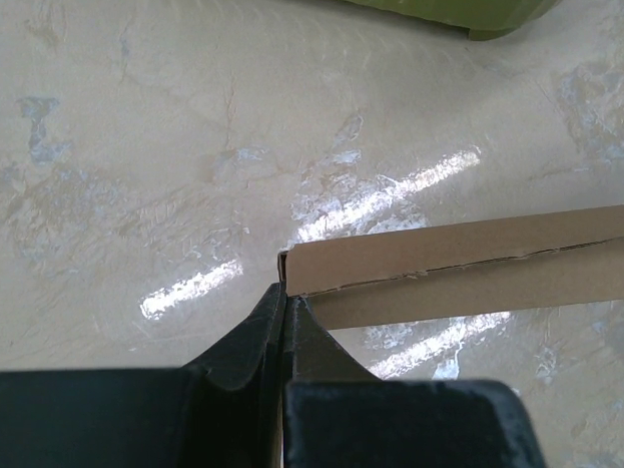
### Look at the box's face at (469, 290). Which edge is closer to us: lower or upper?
upper

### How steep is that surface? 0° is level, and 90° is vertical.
28°

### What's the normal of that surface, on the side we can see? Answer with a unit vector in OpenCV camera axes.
x=0.02, y=0.38, z=-0.92

